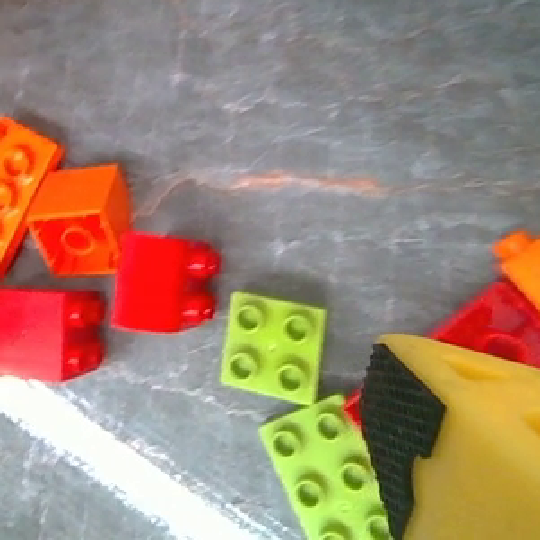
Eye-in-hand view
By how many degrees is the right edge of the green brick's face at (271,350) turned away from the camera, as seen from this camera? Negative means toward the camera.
-9
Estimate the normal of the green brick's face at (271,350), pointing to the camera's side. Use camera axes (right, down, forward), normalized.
(-0.16, 0.00, -0.99)
